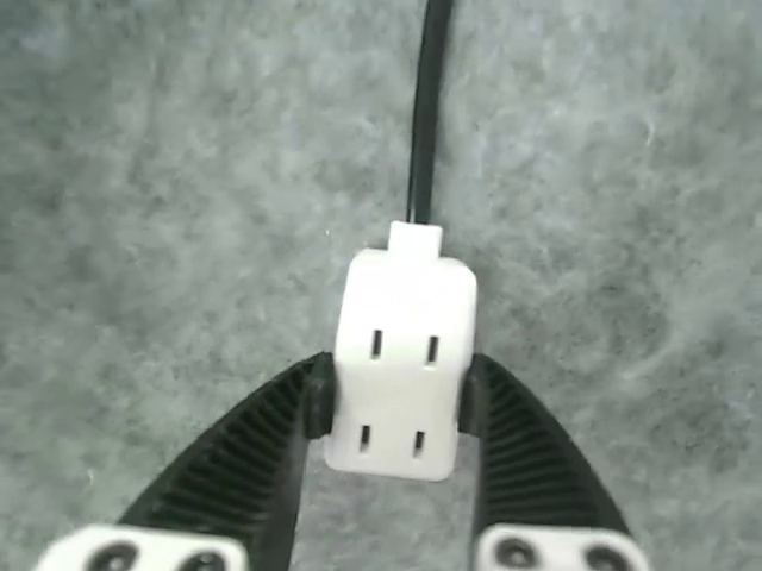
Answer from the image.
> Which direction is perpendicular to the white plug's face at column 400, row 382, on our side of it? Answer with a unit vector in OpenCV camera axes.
(-0.10, 0.10, -0.99)
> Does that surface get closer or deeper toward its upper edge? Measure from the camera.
closer
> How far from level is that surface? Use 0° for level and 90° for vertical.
11°
